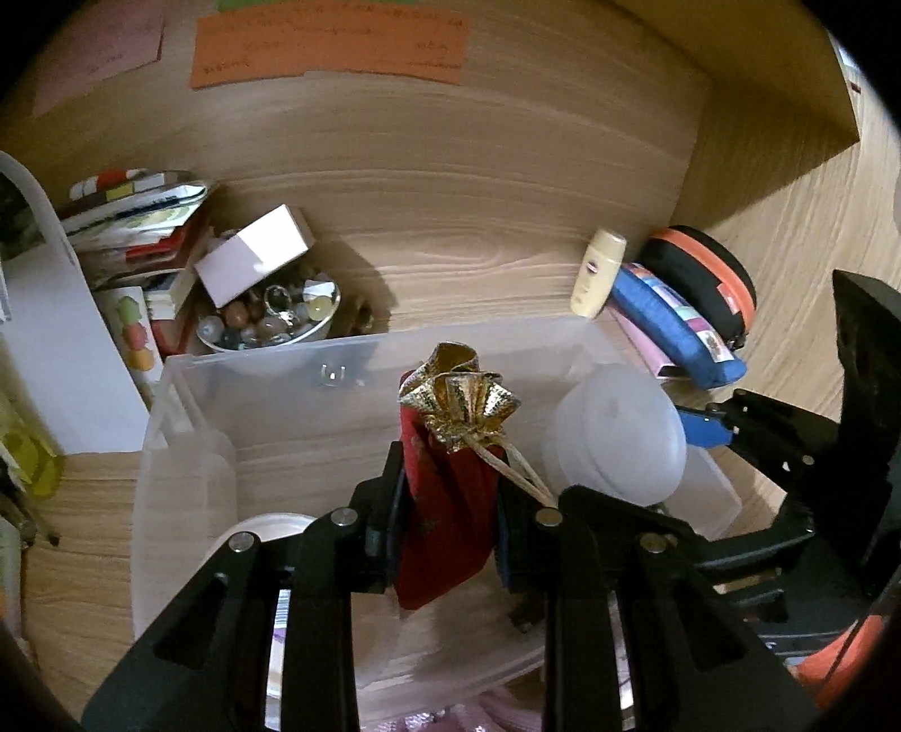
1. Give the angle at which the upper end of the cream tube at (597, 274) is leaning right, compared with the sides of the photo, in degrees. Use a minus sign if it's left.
21
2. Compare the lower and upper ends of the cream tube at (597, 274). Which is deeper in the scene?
lower
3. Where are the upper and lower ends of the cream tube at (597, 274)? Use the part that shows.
(613, 232) and (580, 316)
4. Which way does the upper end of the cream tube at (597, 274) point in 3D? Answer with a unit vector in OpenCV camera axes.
[0.14, -0.73, -0.67]
